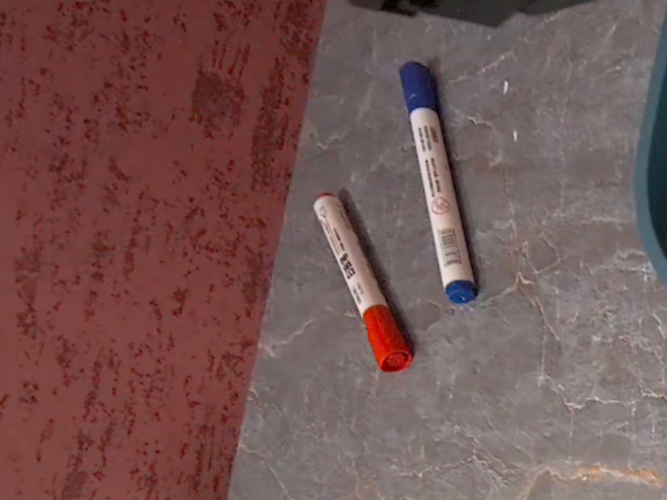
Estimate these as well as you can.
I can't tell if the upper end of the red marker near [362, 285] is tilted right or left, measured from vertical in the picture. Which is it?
Left
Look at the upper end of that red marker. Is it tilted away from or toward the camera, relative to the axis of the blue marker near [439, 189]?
Away
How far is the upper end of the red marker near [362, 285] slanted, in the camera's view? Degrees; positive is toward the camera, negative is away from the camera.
-49
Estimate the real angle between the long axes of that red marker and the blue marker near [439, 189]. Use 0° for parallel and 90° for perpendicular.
18°
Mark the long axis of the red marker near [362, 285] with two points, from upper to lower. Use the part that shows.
[322, 194] and [400, 370]
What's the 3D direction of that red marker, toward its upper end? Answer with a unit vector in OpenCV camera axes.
(-0.21, -0.60, 0.77)
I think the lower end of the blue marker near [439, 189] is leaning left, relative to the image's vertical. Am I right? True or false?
False
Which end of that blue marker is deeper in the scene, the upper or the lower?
Upper
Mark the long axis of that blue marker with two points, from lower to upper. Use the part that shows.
[463, 303] and [413, 62]
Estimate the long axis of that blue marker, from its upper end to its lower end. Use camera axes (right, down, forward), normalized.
(0.07, 0.81, -0.59)
